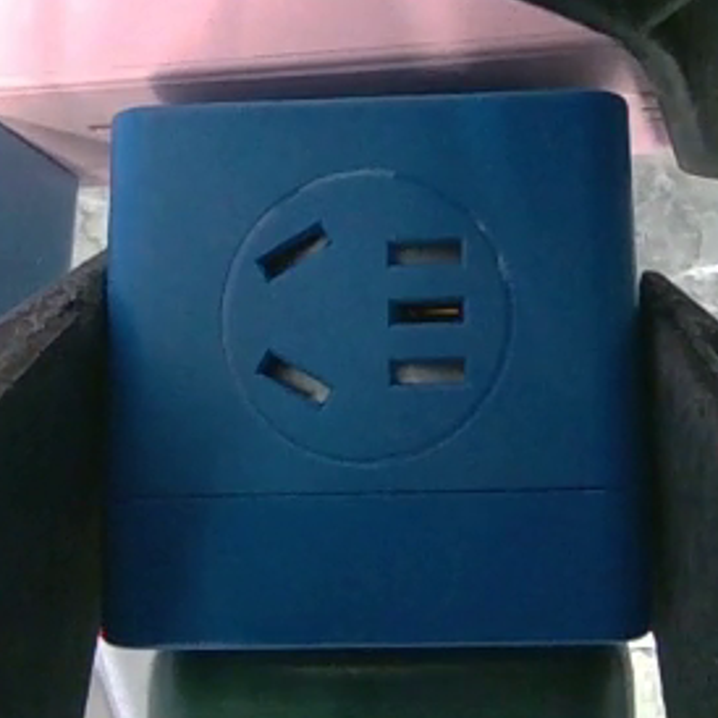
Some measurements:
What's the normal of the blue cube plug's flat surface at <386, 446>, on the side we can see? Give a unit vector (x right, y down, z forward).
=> x=-0.13, y=0.02, z=-0.99
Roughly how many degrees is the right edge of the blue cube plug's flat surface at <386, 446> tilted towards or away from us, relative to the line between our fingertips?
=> towards us by 3°
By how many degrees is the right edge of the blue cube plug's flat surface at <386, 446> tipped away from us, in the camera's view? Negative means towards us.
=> -6
